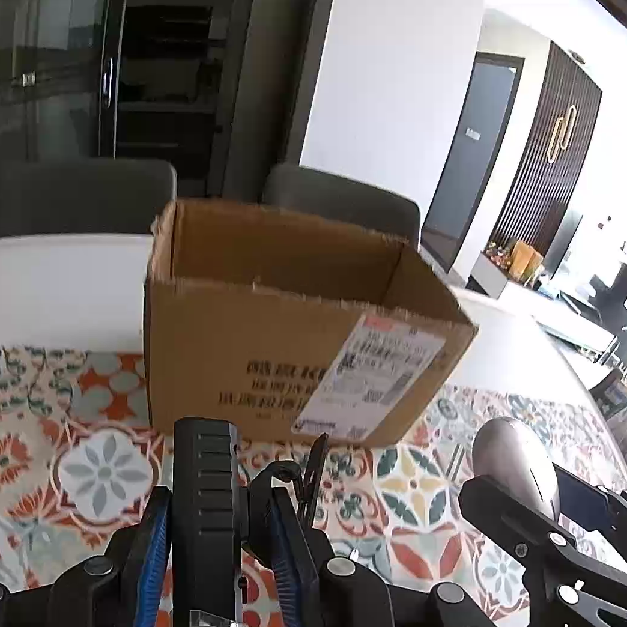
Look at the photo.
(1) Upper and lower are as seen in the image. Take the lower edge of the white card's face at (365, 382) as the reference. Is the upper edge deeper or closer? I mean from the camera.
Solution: Closer.
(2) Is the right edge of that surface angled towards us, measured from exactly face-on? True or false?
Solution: False.
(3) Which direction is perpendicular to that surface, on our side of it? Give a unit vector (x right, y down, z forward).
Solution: (0.18, 0.60, -0.78)
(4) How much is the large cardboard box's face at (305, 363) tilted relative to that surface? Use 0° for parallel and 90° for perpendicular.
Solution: 1°.
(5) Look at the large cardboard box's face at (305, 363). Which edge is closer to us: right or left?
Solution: The left edge.
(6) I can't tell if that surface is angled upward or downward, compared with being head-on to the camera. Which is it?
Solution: Downward.
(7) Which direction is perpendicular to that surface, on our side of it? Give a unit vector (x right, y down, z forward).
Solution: (0.17, 0.60, -0.78)
